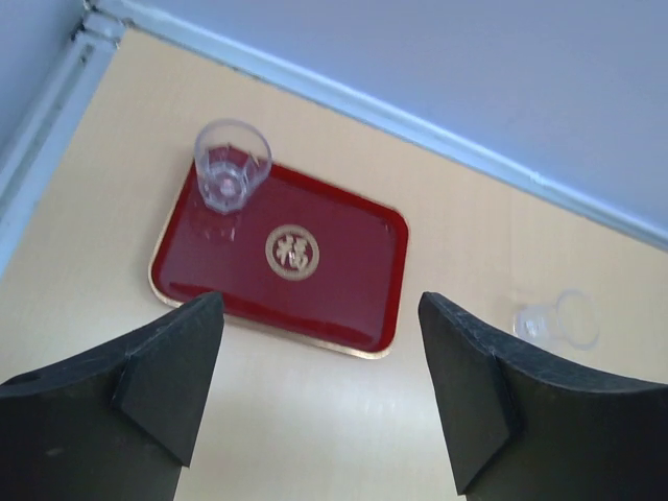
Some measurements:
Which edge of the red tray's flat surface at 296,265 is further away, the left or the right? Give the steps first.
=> Normal (right, down, forward): [0.35, -0.32, -0.88]
Result: Right
